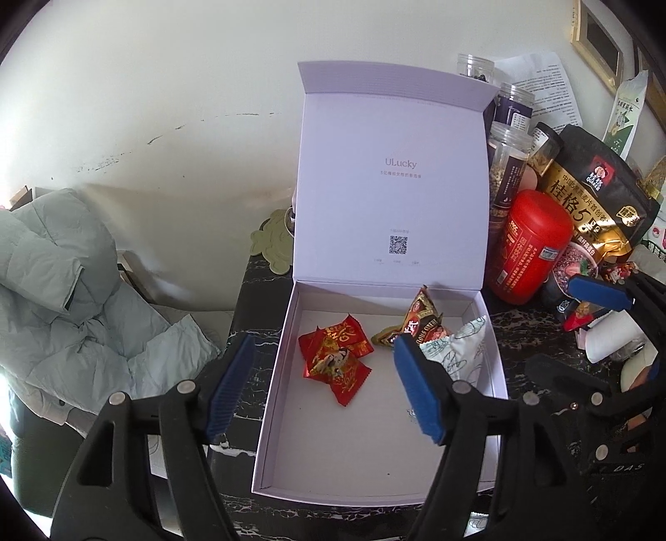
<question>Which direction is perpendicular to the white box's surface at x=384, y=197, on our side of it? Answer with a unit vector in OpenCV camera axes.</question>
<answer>(-0.07, 0.14, -0.99)</answer>
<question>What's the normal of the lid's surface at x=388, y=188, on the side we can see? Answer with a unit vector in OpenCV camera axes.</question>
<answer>(-0.07, 0.14, -0.99)</answer>
